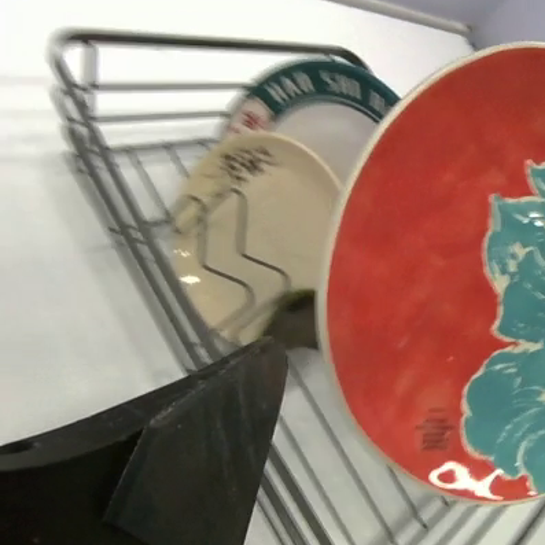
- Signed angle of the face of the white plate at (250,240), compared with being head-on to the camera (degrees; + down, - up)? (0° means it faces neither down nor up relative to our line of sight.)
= -7
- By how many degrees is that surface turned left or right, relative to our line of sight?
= 28 degrees left.
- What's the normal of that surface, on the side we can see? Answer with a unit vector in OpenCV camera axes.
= x=-0.44, y=-0.05, z=-0.90
